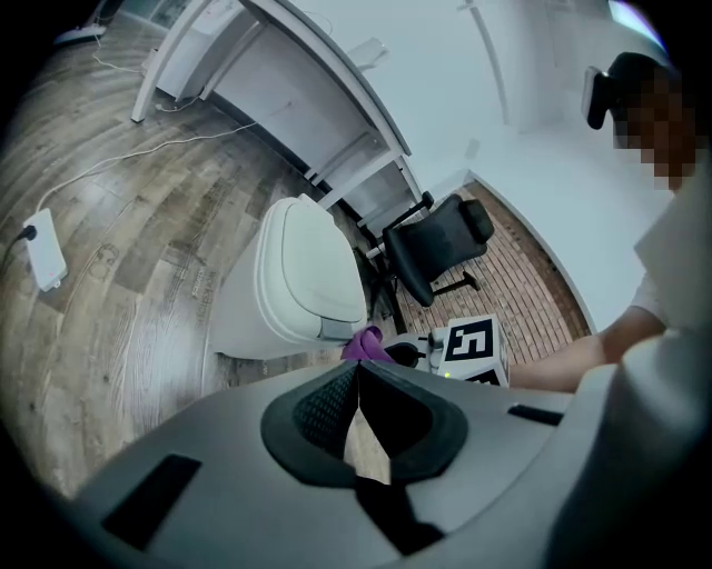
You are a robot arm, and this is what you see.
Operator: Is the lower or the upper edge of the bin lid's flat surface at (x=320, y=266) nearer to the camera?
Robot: Lower.
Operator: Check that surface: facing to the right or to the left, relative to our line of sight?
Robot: Right.
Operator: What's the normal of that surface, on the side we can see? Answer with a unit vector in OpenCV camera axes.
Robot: x=0.78, y=-0.43, z=-0.45
